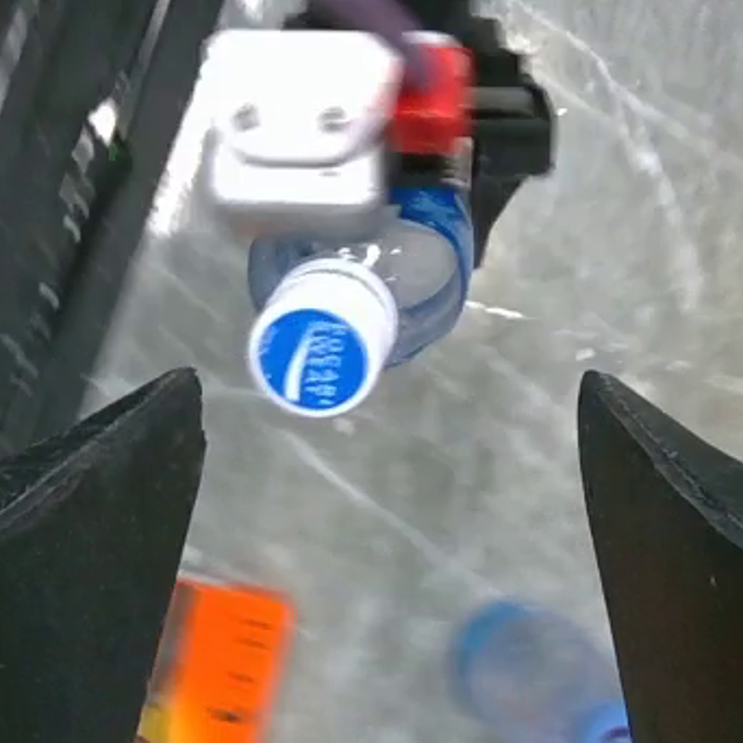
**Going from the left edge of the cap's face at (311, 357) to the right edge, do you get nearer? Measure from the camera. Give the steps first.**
Normal (right, down, forward): (-0.12, 0.30, -0.95)
Result: Yes.

